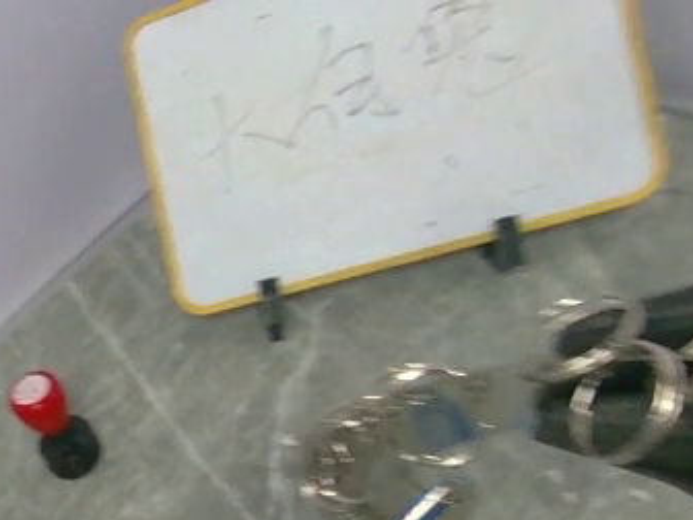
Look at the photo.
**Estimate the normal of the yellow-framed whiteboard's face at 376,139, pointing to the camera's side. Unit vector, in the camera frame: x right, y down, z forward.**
(0.01, -0.23, -0.97)

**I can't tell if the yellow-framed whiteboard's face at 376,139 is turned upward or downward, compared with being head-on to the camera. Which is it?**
up

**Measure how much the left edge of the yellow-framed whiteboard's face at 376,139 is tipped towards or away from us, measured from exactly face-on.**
2° towards

